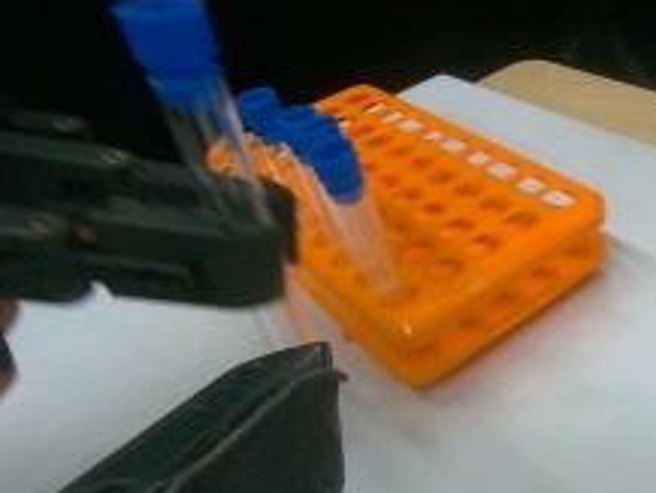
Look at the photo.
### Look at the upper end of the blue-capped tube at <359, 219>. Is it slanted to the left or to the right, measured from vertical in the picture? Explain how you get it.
Ends: upper <327, 141>; lower <388, 294>
Result: Left

